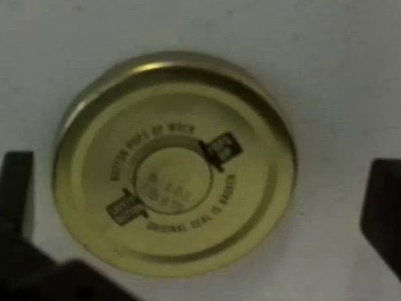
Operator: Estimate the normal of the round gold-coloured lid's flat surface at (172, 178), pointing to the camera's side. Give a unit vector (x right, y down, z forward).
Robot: (0.14, 0.42, -0.89)
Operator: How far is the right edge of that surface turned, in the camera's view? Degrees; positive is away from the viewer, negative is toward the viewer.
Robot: 7
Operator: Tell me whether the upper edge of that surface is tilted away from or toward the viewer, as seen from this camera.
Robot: toward
